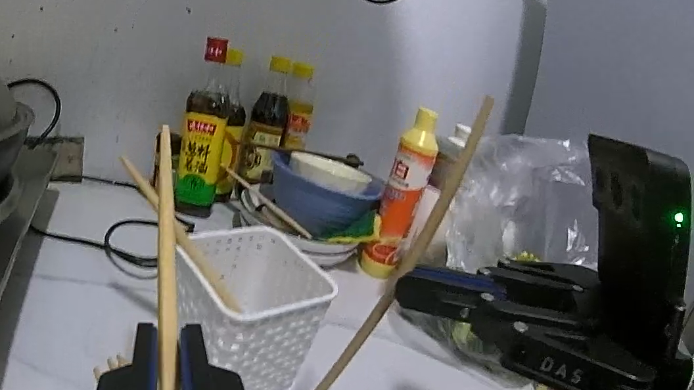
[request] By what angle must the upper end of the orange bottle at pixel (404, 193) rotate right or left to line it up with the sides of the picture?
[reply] turn it 17° left
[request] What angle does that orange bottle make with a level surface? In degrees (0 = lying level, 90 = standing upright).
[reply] 87°
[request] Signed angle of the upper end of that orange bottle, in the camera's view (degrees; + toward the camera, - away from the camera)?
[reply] 14
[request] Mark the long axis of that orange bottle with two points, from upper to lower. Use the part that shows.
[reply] (427, 108) and (374, 276)
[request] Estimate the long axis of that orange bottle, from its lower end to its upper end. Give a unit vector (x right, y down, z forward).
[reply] [0.28, -0.92, -0.28]
